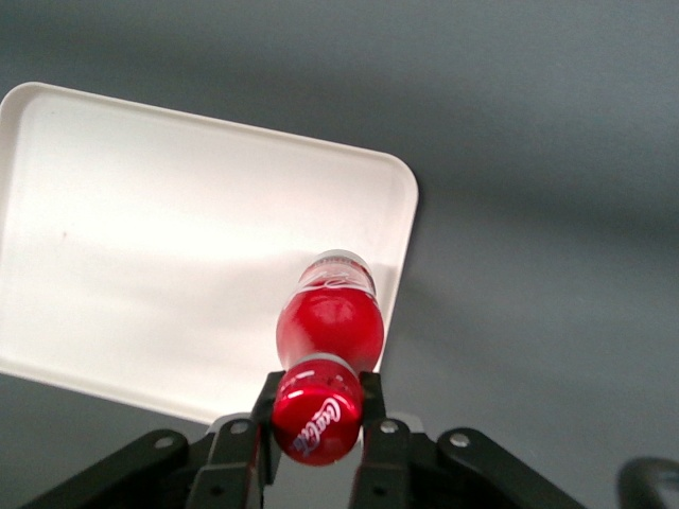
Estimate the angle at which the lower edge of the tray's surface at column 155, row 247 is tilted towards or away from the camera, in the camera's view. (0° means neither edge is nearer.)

3° away

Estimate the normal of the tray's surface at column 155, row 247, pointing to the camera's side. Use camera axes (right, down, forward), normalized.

(-0.07, 0.06, -1.00)

